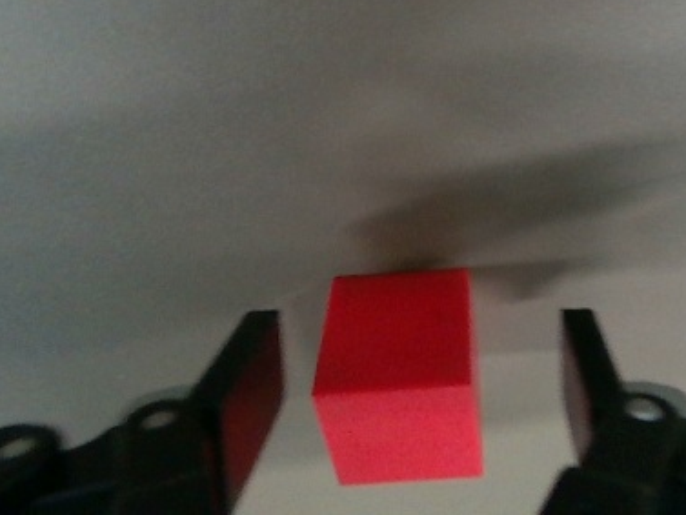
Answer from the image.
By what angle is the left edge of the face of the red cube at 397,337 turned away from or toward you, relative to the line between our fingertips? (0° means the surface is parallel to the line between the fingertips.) Away from me by 6 deg
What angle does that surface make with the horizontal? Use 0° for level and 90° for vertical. 87 deg
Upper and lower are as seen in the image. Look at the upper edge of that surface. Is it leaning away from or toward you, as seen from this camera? Away from me
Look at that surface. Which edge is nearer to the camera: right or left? The right edge
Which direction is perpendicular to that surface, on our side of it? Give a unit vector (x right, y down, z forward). [-0.21, -0.67, -0.71]
